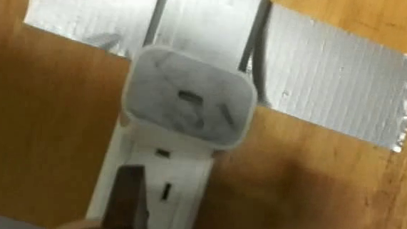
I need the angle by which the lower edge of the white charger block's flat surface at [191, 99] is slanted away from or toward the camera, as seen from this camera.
4 degrees toward the camera

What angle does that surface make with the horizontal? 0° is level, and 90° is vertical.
3 degrees

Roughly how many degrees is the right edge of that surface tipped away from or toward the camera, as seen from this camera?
4 degrees away from the camera

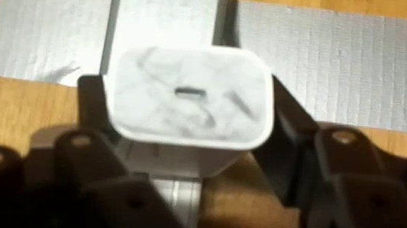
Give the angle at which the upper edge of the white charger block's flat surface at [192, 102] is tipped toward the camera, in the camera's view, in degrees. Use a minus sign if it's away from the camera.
-18

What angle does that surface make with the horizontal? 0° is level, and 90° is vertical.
9 degrees

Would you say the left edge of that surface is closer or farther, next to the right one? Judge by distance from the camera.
Closer

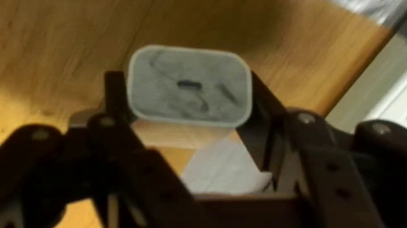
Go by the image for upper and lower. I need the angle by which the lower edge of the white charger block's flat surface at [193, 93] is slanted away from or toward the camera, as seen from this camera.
26 degrees toward the camera

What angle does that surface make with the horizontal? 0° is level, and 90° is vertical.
56 degrees

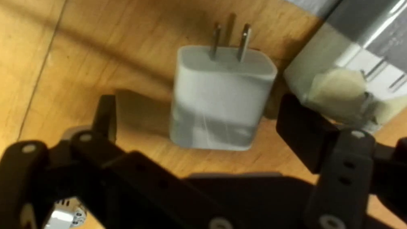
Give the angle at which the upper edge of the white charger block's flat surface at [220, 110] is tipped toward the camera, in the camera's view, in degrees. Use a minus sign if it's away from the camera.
33

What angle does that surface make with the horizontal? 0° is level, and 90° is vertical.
3 degrees

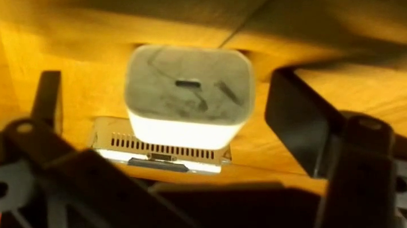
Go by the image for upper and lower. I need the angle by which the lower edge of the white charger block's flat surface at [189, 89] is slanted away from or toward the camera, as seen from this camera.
4 degrees toward the camera

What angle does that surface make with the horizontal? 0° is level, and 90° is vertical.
76 degrees

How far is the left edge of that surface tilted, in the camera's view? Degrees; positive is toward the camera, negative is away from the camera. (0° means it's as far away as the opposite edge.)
3

